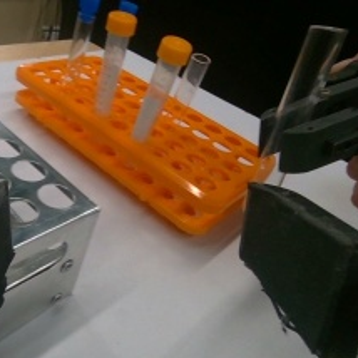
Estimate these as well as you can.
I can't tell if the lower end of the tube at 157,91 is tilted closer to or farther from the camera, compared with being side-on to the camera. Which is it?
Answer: Farther from the camera
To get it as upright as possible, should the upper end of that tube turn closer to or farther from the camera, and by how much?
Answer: Turn it 8 degrees farther from the camera
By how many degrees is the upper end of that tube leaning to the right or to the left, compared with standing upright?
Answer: 4 degrees to the right
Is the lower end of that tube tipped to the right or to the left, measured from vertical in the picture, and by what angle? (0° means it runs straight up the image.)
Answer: 23 degrees to the left
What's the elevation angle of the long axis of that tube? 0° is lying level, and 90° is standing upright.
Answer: 82 degrees
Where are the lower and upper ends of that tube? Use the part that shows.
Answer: 137,140 and 180,38
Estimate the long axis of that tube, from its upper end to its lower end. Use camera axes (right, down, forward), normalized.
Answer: x=-0.39, y=0.68, z=0.61
